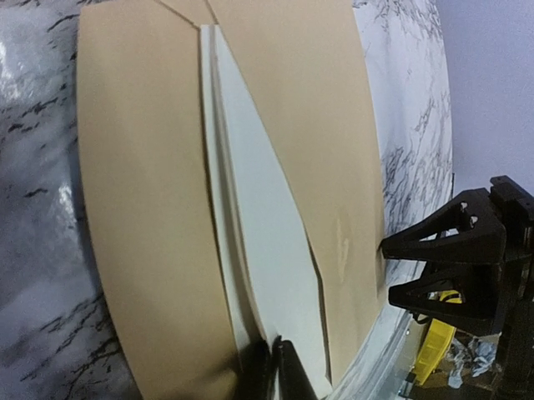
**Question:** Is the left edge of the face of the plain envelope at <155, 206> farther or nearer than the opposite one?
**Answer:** nearer

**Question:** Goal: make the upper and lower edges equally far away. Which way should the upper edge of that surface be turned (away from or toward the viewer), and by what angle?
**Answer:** turn it 8° away from the viewer

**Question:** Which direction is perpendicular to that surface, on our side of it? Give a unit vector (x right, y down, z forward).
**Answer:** x=0.71, y=0.11, z=-0.69

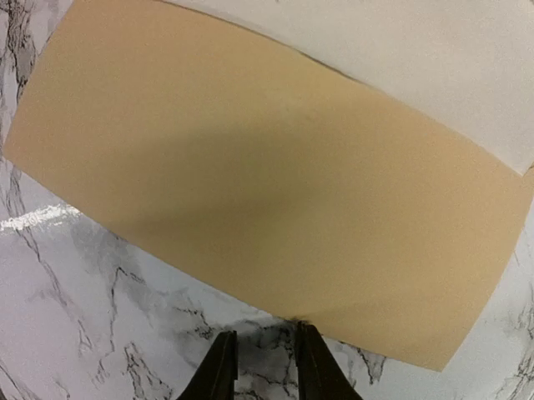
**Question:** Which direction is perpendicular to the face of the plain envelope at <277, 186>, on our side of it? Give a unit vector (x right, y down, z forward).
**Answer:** x=0.03, y=0.07, z=-1.00

